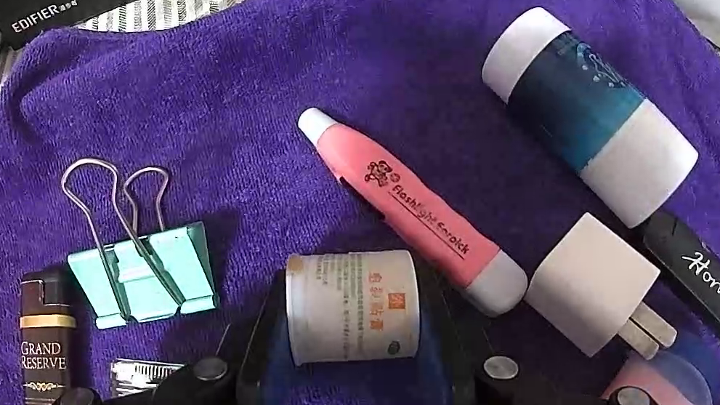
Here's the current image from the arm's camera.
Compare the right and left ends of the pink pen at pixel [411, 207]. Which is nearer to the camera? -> right
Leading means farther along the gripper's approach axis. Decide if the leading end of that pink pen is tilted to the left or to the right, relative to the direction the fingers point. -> left
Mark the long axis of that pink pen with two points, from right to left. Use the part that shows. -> [518, 301] and [304, 113]
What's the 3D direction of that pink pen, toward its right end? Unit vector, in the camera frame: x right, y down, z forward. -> x=0.71, y=0.65, z=-0.28
